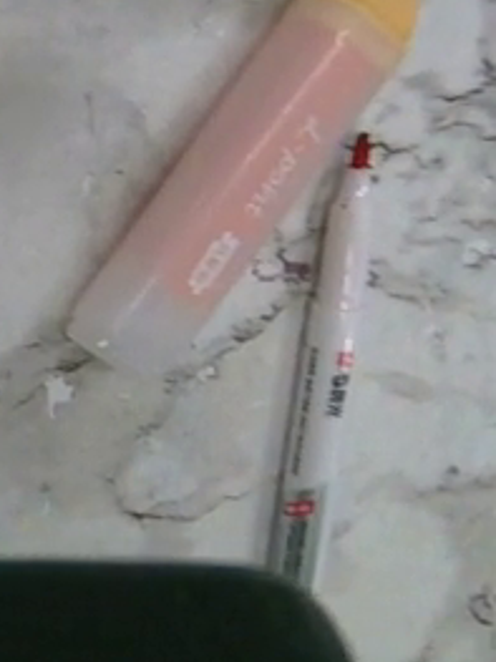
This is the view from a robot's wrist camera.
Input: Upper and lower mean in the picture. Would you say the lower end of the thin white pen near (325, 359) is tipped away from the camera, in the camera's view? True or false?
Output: True
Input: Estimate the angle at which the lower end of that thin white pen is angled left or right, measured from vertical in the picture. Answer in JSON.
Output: {"direction": "left", "degrees": 9}
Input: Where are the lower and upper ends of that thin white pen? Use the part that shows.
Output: (288, 583) and (360, 134)
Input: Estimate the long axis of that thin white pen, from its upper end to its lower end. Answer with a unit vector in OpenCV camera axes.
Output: (-0.13, 0.95, 0.29)
